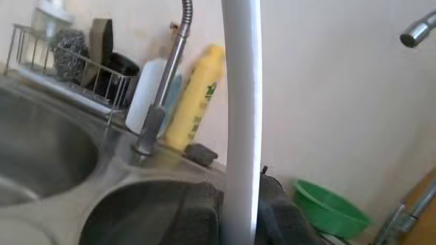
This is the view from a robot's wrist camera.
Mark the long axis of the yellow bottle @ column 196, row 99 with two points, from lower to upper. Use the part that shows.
column 175, row 148 and column 218, row 45
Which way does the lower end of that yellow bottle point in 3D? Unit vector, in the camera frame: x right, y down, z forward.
x=-0.41, y=0.91, z=0.13
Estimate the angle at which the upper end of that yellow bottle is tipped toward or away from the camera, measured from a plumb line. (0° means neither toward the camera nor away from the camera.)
away by 1 degree
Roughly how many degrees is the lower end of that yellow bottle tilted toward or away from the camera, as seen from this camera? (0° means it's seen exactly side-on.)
away by 5 degrees
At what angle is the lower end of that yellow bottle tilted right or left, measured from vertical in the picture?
left by 22 degrees
